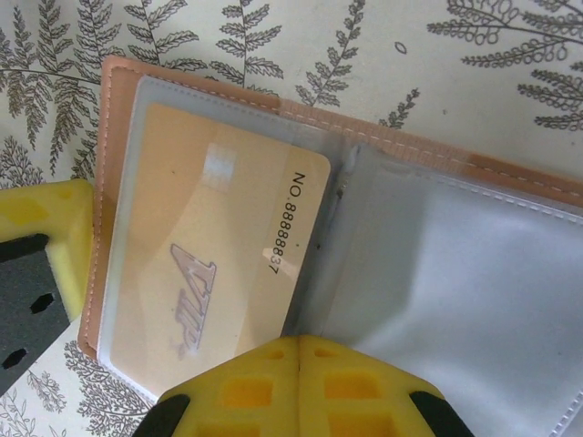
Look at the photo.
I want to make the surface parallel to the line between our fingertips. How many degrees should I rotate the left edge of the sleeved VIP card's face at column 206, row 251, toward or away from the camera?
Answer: Turn it toward the camera by 23 degrees
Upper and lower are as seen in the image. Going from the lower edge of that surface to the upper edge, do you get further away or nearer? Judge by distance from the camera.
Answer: Nearer
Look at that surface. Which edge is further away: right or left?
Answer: Left
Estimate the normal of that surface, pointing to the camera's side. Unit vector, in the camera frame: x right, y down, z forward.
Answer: [-0.40, 0.14, -0.91]
